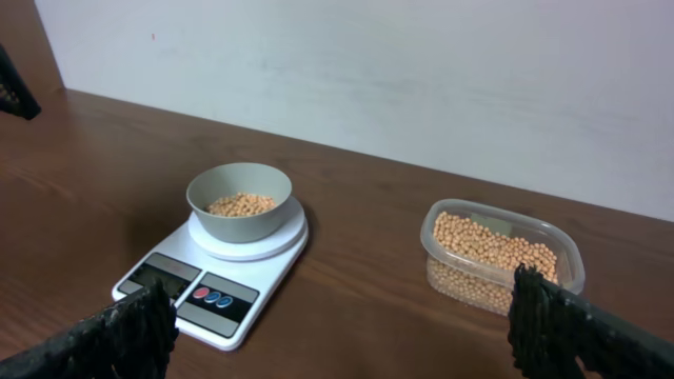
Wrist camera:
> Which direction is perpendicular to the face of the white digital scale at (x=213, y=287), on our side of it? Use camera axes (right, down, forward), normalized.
x=0.02, y=-0.79, z=-0.62
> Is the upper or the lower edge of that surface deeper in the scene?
upper
